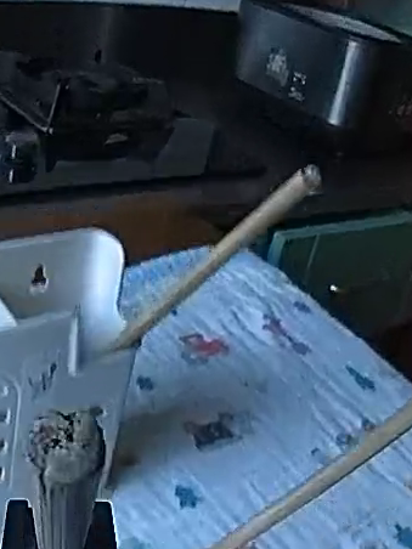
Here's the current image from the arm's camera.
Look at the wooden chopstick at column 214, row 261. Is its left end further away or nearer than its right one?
Further away.

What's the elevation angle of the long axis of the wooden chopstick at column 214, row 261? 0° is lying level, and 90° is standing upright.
59 deg.

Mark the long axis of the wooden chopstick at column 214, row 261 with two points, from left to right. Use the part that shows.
column 109, row 352 and column 317, row 169

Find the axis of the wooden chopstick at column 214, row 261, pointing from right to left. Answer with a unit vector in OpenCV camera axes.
[-0.66, 0.57, 0.49]

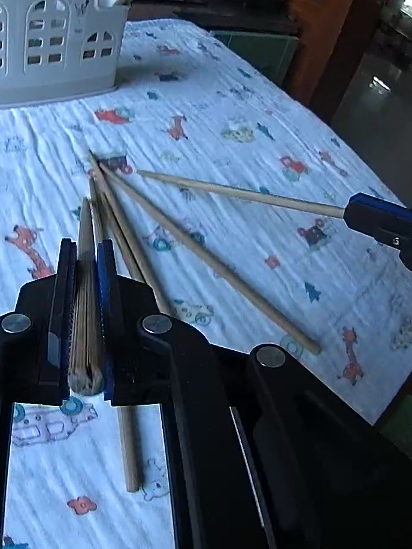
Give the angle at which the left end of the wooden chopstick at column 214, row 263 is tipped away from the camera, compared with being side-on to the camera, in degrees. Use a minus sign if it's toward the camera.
6

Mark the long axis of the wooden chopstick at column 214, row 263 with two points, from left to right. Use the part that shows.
column 107, row 171 and column 319, row 353

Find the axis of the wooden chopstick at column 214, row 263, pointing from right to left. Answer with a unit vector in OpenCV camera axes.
[-0.75, -0.66, 0.08]

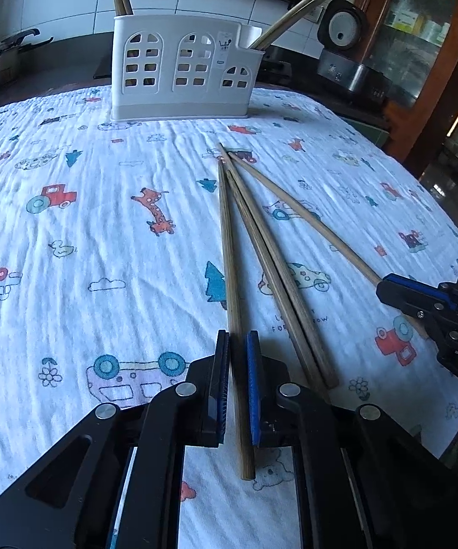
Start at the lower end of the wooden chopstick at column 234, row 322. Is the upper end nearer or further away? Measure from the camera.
Further away.

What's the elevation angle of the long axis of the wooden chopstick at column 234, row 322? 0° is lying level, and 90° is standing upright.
1 deg.

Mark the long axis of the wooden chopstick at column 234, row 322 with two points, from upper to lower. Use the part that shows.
column 222, row 161 and column 248, row 480

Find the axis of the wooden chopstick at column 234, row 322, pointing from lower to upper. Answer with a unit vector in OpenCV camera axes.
[-0.06, -0.82, 0.57]

